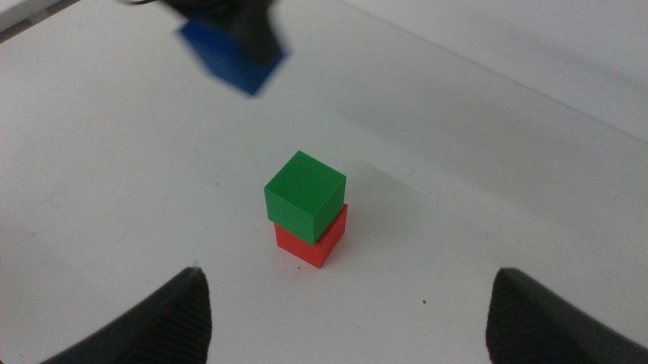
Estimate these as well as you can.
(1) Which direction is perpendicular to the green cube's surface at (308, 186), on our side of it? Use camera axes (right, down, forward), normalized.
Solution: [0.04, -0.51, -0.86]
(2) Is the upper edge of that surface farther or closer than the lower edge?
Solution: farther
